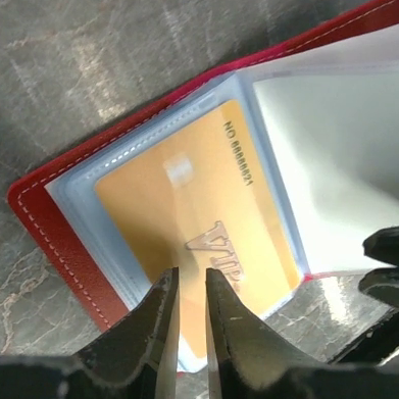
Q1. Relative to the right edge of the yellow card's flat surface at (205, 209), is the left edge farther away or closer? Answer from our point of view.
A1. Closer.

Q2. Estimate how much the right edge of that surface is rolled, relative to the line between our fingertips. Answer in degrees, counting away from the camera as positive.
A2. 26

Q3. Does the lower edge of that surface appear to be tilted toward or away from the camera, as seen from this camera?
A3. Away.

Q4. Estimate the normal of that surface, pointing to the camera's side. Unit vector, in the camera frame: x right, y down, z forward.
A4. x=0.45, y=0.30, z=-0.84

